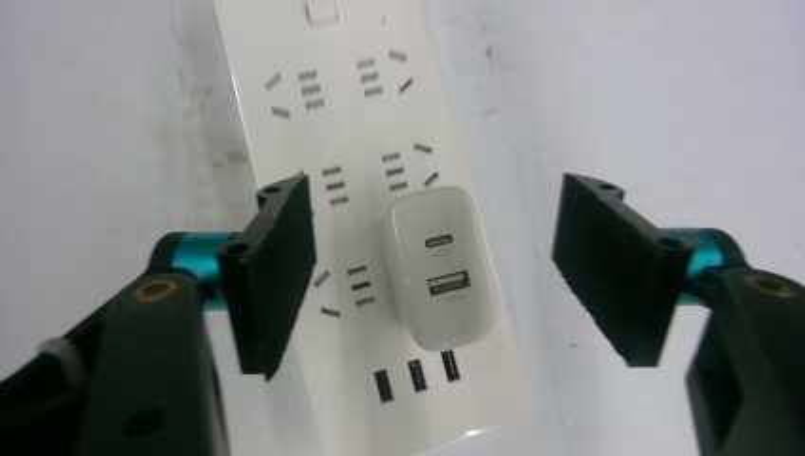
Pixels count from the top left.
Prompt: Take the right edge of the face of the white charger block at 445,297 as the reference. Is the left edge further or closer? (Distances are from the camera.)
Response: Closer.

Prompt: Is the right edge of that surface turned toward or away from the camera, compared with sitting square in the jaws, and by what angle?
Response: 7° away.

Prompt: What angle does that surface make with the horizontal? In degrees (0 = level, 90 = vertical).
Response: 3°.

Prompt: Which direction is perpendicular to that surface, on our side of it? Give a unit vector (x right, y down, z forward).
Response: x=0.14, y=-0.06, z=-0.99

